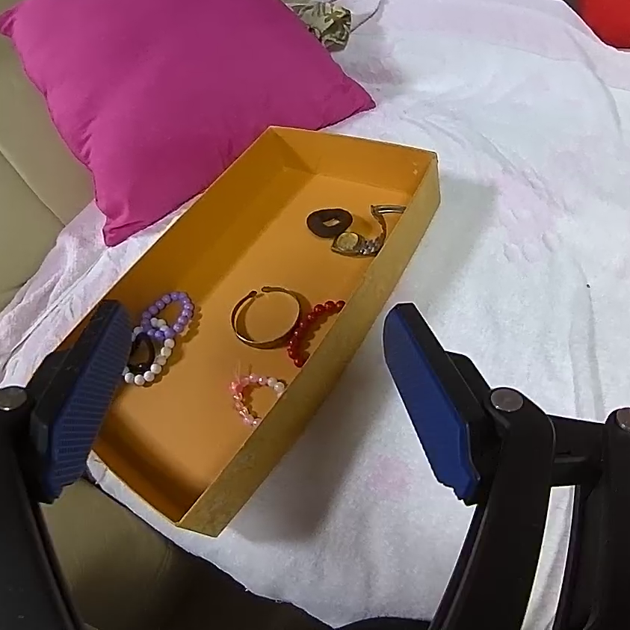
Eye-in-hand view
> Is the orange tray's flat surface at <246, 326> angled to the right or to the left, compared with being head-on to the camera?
left
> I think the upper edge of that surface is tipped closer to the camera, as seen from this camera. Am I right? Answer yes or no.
no
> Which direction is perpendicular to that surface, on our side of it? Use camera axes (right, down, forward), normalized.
x=-0.22, y=-0.54, z=-0.81
